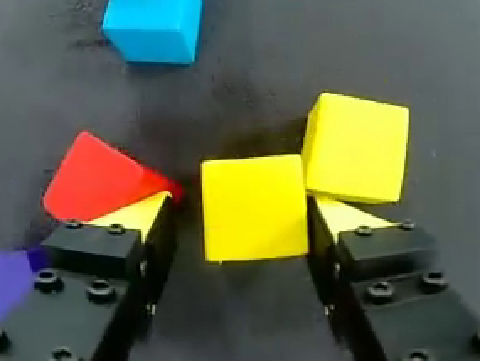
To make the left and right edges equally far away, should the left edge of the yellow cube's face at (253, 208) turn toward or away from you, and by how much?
turn it 1 degree toward me
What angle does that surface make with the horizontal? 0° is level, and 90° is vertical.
2 degrees
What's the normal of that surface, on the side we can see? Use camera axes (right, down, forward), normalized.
x=-0.06, y=-0.08, z=-0.99
